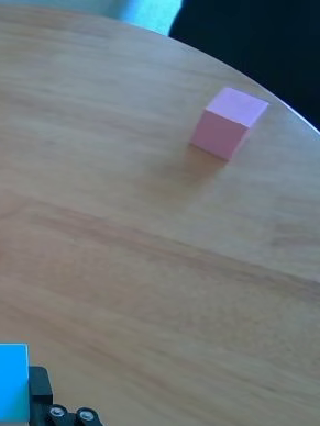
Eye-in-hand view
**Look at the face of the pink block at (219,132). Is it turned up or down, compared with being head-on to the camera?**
Down

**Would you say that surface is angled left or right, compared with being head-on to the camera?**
Left

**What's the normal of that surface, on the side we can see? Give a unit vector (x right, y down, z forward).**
(-0.46, 0.61, -0.65)

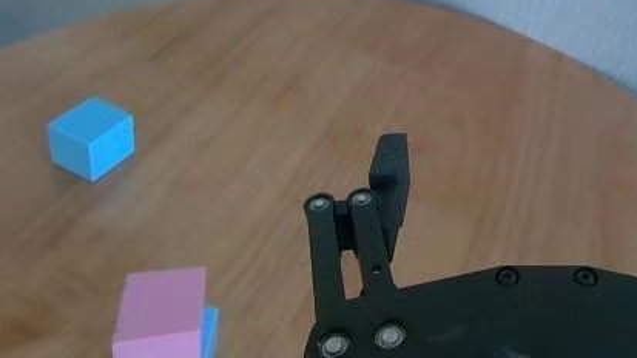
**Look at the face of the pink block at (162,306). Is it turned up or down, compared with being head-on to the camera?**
Up

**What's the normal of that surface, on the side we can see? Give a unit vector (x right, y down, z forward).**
(0.05, -0.70, -0.72)

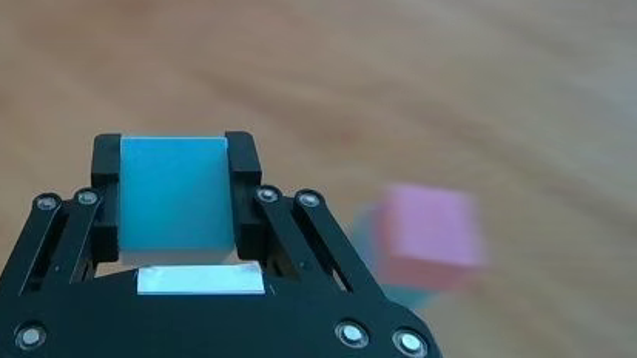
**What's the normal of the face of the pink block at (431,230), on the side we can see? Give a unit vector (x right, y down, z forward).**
(0.21, -0.46, -0.86)

